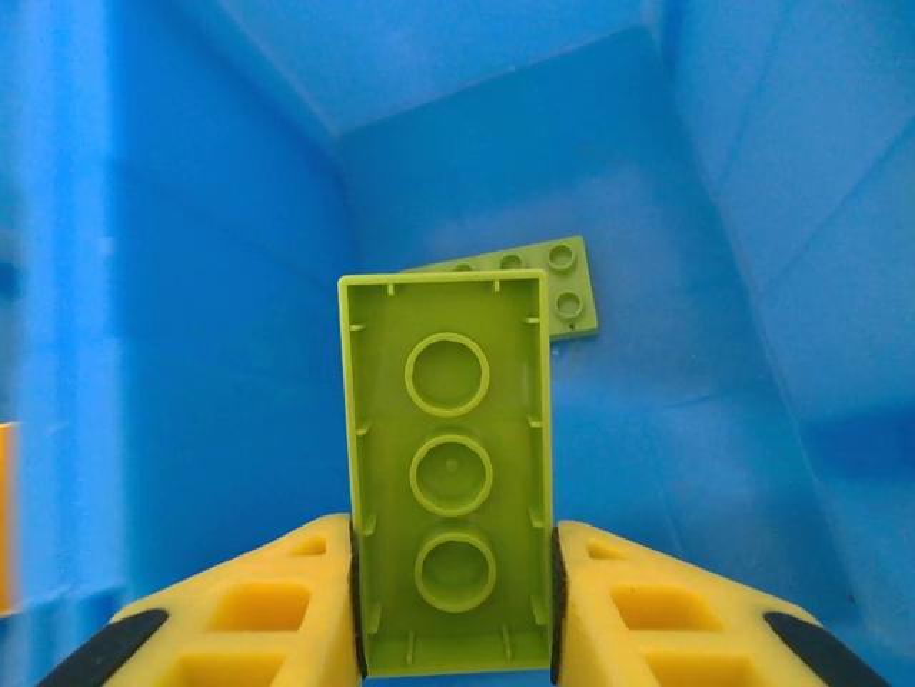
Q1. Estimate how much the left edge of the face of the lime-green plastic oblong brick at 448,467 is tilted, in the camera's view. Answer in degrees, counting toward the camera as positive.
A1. -1

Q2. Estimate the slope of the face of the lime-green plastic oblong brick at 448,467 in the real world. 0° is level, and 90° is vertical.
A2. 20 deg

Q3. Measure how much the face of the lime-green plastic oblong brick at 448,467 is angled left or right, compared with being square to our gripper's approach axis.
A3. 1 deg right

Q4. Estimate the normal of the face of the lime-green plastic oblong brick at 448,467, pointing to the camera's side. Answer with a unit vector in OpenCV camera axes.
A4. (0.00, 0.02, -1.00)

